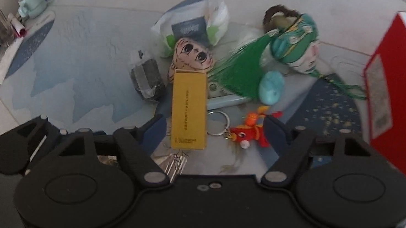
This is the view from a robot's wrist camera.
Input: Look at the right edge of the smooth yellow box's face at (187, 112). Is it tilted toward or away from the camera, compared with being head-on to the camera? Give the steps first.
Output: Normal (right, down, forward): (-0.09, -0.18, -0.98)
Result: Toward.
